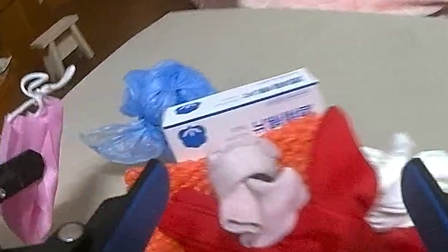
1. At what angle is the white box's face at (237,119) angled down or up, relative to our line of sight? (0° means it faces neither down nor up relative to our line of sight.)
18 degrees down.
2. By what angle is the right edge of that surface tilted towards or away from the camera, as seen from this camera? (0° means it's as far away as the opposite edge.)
4 degrees away.
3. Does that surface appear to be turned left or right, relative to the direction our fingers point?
Right.
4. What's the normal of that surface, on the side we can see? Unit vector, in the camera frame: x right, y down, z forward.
x=0.03, y=0.33, z=-0.94
